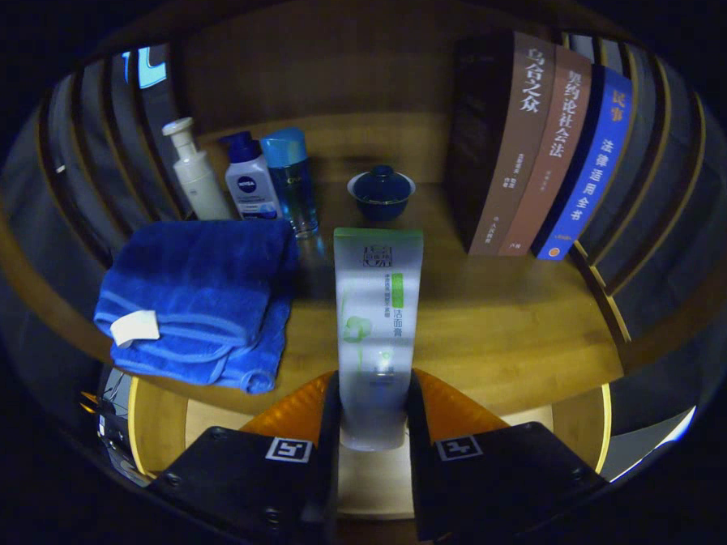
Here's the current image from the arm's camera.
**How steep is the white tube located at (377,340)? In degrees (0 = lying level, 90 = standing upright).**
40°

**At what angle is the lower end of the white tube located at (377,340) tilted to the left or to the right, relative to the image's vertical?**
4° to the left

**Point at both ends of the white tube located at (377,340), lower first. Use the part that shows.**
(368,450) and (384,228)

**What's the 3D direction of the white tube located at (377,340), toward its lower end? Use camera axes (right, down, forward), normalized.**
x=-0.06, y=1.00, z=0.05

